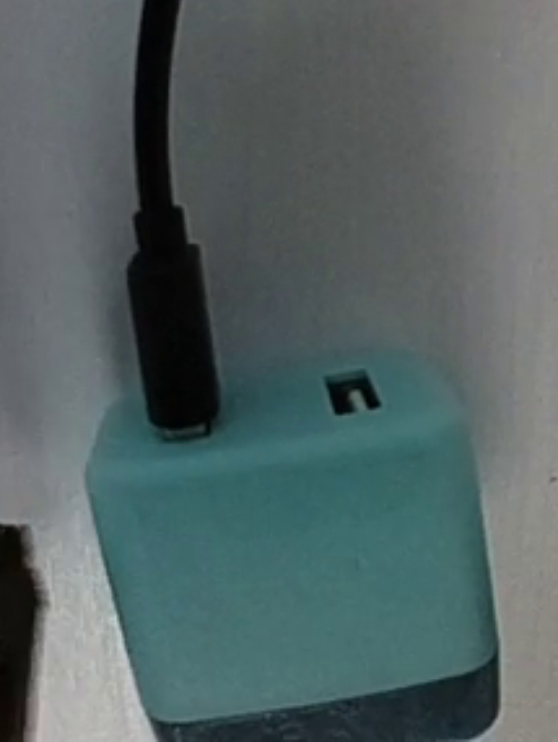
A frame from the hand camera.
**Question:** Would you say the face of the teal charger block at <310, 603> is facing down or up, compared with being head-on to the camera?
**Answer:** down

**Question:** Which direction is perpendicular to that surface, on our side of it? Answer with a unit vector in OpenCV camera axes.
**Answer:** [0.06, 0.33, -0.94]

